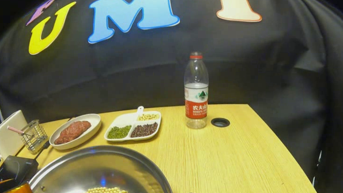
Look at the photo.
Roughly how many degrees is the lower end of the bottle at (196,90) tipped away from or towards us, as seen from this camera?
away by 6 degrees

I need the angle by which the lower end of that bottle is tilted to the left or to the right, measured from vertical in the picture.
0 degrees

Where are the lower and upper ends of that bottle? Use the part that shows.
(196,128) and (196,51)

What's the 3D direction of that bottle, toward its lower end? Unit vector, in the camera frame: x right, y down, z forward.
x=0.04, y=0.99, z=0.13

